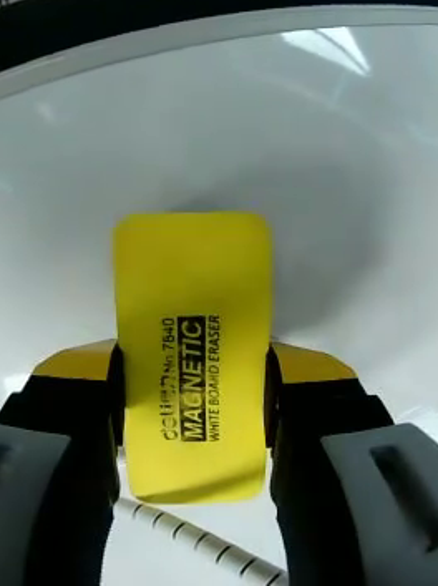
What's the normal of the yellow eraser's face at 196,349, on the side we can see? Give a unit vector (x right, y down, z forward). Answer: x=0.11, y=0.08, z=-0.99
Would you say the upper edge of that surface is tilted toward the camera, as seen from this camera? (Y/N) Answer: Y
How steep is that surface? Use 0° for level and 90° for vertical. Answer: 0°
